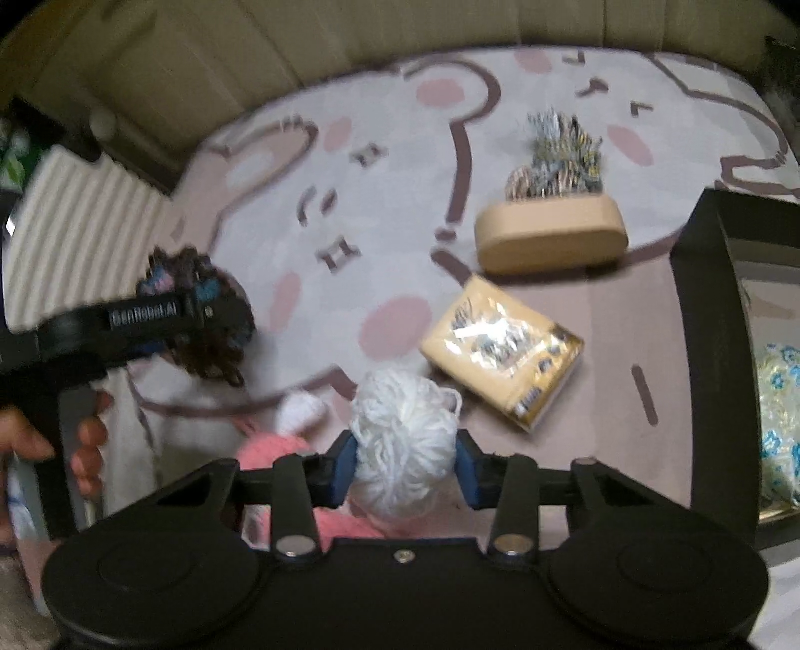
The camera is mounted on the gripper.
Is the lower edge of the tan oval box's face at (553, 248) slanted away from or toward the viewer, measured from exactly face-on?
Away
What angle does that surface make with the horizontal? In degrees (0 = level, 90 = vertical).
84 degrees
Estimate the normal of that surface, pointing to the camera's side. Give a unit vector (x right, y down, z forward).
(-0.04, 0.90, -0.43)
